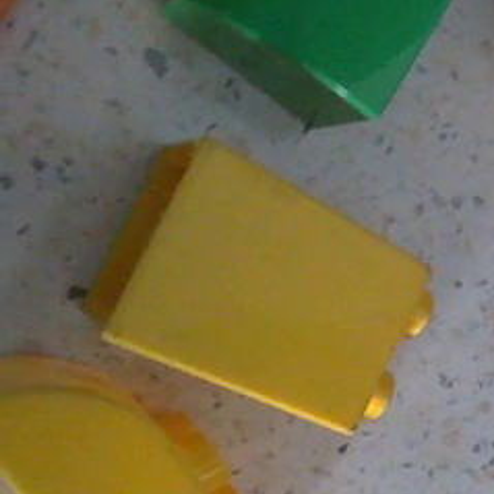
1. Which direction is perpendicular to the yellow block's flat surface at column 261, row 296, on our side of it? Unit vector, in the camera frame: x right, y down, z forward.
(0.22, 0.04, -0.97)
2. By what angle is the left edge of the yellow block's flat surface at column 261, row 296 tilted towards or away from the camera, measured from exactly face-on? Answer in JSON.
{"direction": "towards", "degrees": 14}
